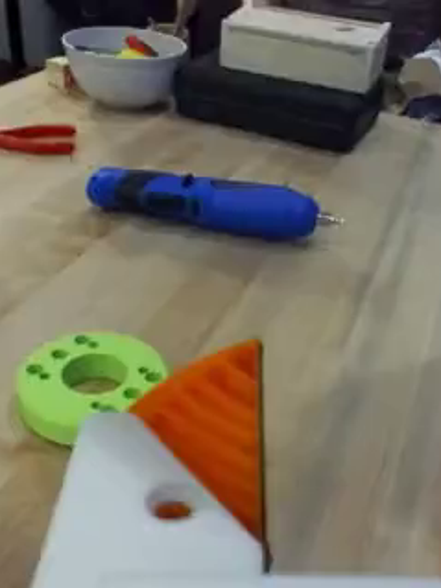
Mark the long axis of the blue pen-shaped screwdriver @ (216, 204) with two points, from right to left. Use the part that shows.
(339, 225) and (88, 183)
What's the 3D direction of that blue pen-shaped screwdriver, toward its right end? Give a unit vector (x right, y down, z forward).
(0.97, 0.18, -0.19)
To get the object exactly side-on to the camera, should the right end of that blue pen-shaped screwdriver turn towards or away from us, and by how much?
turn it away from us by 13°
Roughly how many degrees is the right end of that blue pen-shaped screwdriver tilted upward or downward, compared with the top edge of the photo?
downward by 9°
